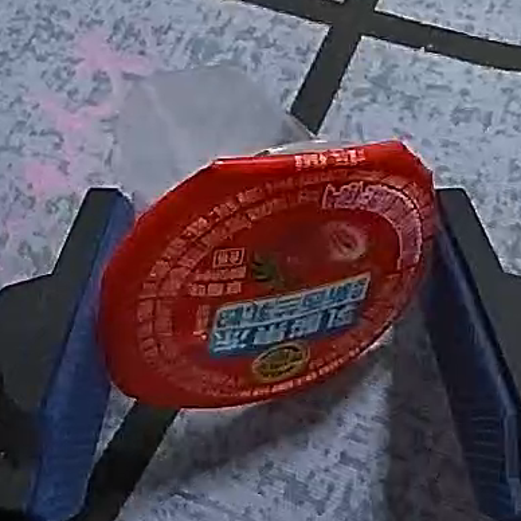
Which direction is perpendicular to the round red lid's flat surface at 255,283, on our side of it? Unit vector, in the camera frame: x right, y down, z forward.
(0.31, 0.62, -0.72)
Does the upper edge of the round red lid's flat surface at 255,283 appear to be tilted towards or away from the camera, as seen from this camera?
Towards.
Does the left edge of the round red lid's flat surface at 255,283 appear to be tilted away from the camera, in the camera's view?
No.
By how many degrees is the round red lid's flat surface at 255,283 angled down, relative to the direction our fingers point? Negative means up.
8
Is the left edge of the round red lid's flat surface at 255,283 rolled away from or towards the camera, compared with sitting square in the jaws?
Towards.
